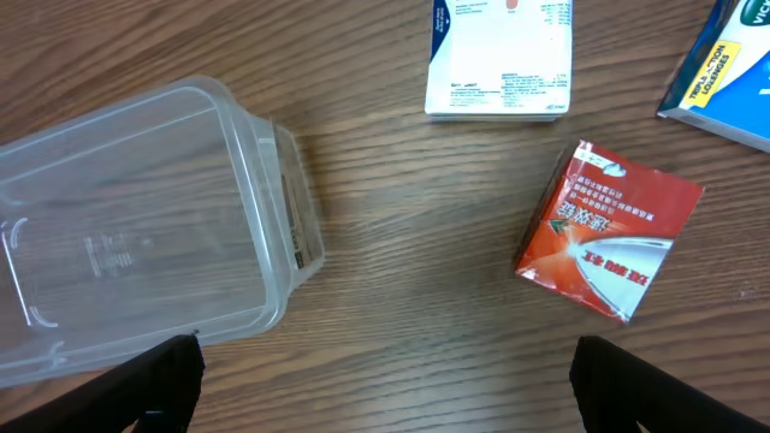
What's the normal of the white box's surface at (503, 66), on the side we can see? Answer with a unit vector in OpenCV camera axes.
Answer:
[-0.22, 0.09, -0.97]
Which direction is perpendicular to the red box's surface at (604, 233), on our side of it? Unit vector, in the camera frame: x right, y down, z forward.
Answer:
[-0.24, 0.04, -0.97]
